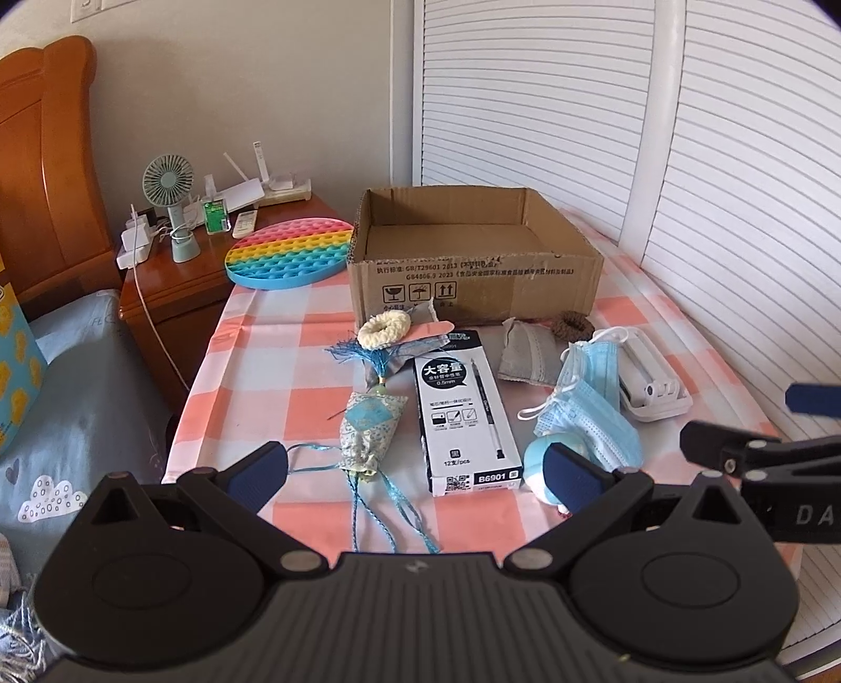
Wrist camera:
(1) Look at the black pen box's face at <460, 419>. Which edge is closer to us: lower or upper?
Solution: lower
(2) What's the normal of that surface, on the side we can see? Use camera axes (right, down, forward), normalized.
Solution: x=-0.03, y=-0.76, z=-0.64
